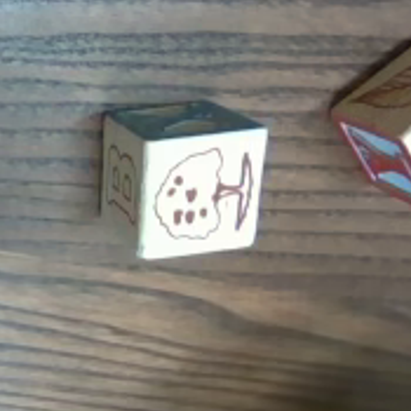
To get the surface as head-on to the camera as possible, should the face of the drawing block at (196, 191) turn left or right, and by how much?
Turn it 27 deg left.

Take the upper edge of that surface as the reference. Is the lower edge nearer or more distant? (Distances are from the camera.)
More distant.

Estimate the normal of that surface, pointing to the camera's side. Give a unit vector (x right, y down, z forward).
x=0.44, y=0.34, z=-0.83

